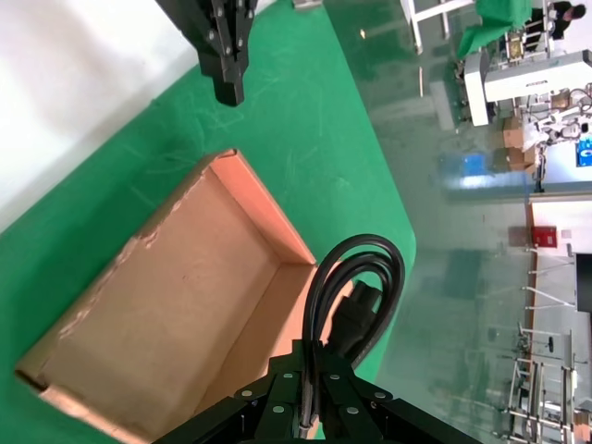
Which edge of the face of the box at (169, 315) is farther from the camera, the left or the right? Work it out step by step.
Normal (right, down, forward): (0.78, -0.02, -0.63)
Result: The right edge
